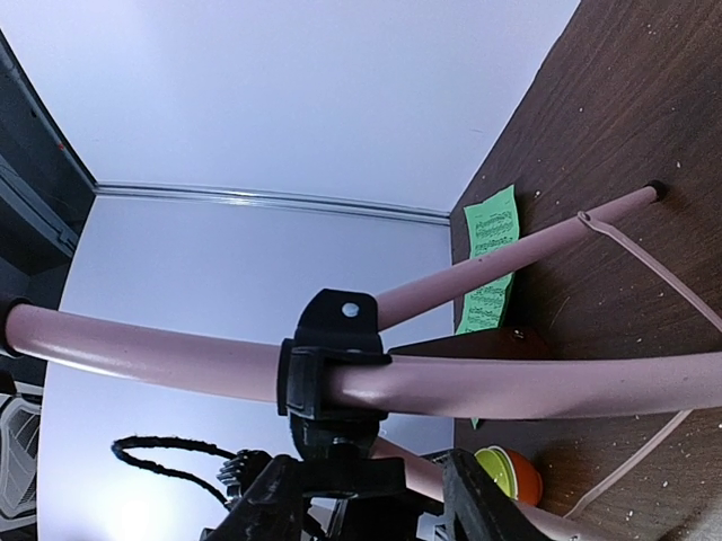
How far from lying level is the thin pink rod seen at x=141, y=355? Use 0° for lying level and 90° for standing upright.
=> 89 deg
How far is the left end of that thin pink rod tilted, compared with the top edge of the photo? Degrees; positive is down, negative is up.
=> -11
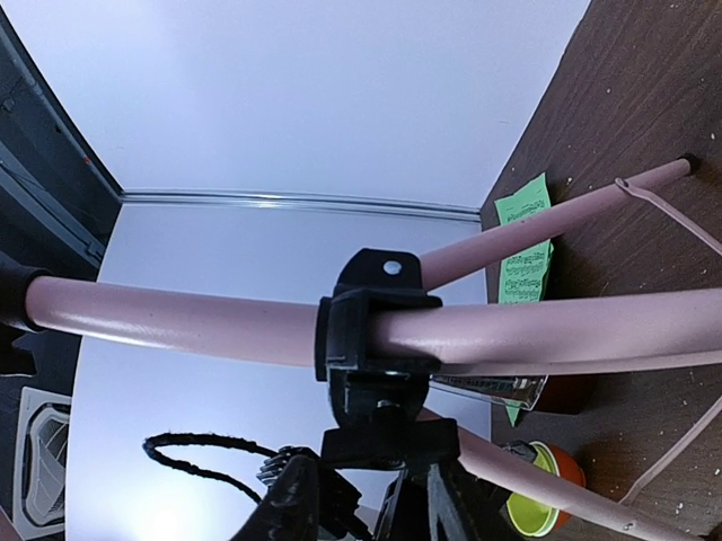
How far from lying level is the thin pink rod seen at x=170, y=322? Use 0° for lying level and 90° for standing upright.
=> 89 deg
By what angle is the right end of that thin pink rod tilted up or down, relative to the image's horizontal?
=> down by 8 deg
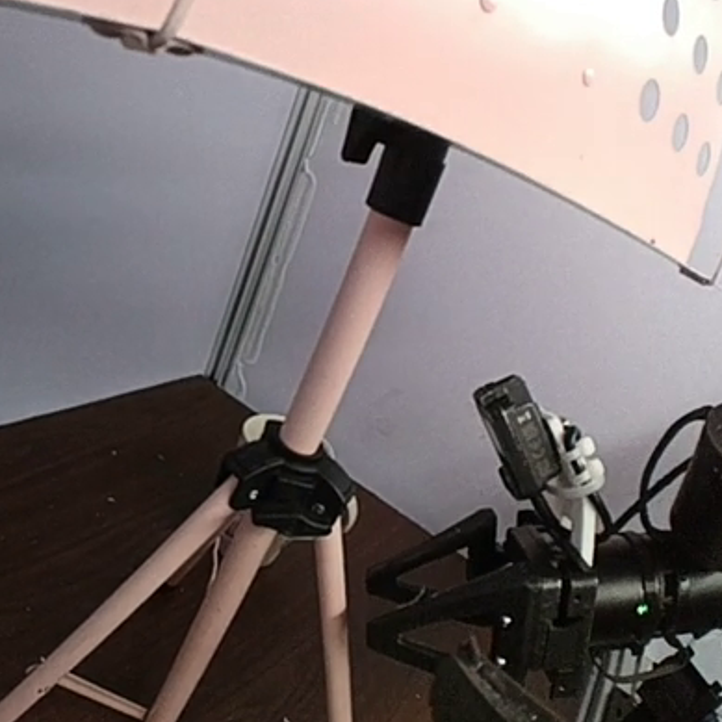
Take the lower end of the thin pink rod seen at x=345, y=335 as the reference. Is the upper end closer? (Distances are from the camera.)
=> yes
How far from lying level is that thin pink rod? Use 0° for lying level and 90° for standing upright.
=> 88 deg
